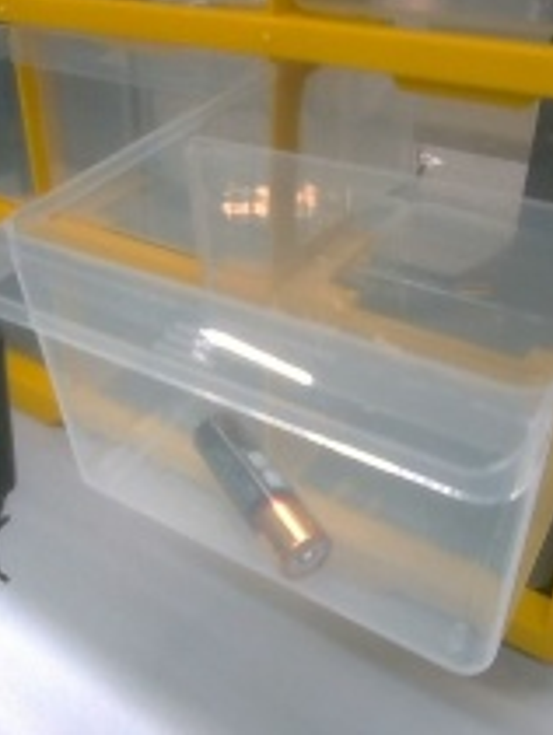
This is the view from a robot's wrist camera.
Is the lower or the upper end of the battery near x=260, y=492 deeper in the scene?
Lower.
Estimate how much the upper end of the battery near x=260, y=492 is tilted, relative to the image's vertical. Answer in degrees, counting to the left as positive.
38
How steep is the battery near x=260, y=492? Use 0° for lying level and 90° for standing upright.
45 degrees.
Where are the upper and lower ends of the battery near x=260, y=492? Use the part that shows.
x=205, y=422 and x=318, y=566
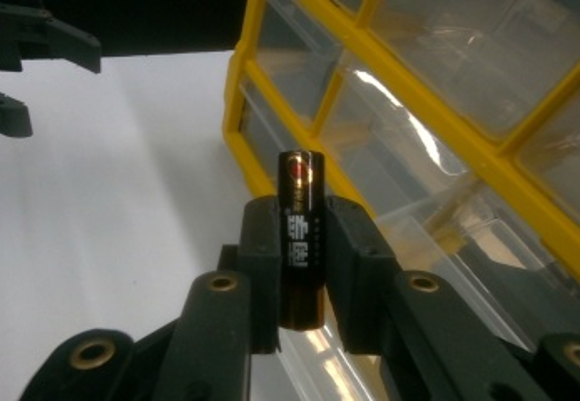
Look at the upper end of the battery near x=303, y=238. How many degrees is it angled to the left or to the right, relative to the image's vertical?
0 degrees.
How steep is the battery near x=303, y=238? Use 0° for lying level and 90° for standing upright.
32 degrees.
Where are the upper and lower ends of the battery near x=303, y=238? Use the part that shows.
x=303, y=151 and x=303, y=329
